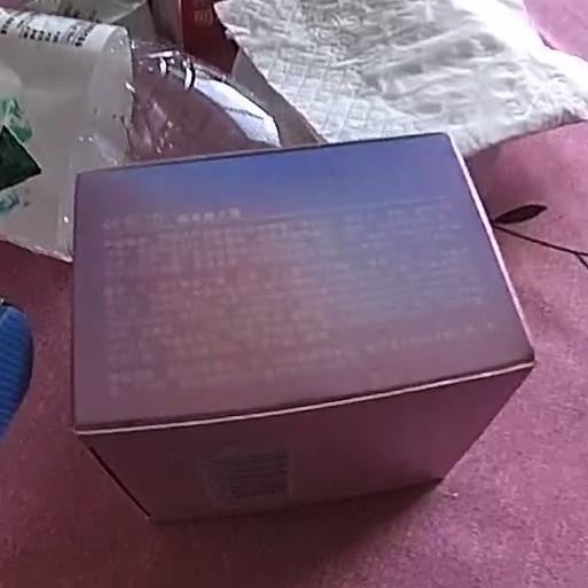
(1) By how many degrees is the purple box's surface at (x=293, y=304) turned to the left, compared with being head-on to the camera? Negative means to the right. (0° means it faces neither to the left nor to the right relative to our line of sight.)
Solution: -2
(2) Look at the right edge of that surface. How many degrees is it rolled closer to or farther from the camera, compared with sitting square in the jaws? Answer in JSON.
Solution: {"direction": "farther", "degrees": 3}
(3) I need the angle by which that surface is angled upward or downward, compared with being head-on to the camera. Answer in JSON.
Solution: {"direction": "up", "degrees": 28}
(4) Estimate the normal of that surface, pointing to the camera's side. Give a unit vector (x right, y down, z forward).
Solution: (0.03, -0.48, -0.88)
